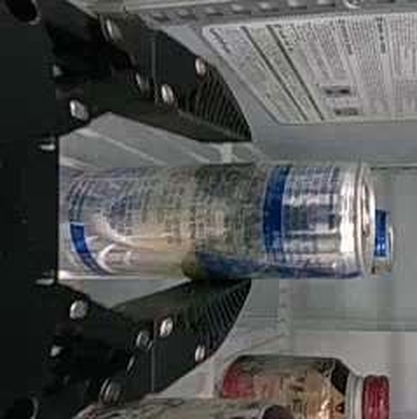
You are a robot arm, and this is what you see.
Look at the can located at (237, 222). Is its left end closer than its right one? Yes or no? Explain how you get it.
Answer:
Ends: left (60, 222); right (374, 223)
Axis, right to left (right, down, forward): x=-0.88, y=0.00, z=0.48
Result: No
